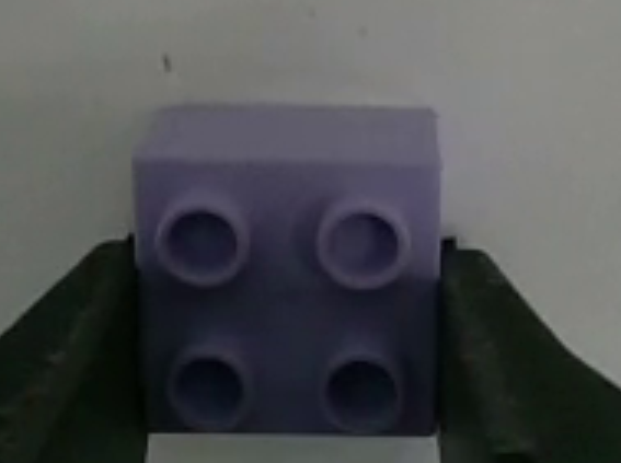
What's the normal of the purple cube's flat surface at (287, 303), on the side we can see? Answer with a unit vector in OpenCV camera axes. [-0.07, 0.27, -0.96]
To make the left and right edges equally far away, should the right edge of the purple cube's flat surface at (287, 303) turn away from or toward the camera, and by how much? Turn it away from the camera by 5°
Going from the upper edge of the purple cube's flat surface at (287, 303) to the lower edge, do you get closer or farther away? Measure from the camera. Farther away
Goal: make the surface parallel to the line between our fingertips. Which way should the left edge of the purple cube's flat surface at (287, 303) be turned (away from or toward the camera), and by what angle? Turn it toward the camera by 2°
